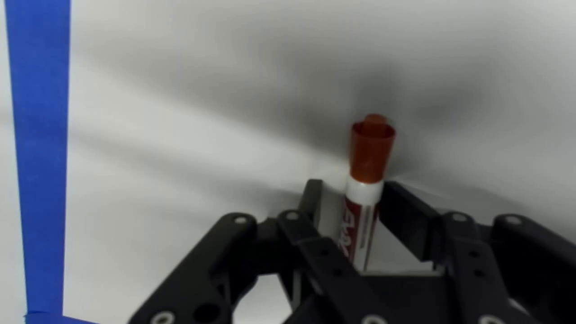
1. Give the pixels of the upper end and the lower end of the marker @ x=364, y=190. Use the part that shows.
x=376, y=114 and x=351, y=268
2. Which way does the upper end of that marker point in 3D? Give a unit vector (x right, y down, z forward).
(0.02, -0.88, -0.48)
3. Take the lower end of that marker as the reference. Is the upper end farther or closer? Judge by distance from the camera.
Closer
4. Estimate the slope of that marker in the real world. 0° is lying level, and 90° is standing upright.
4 deg
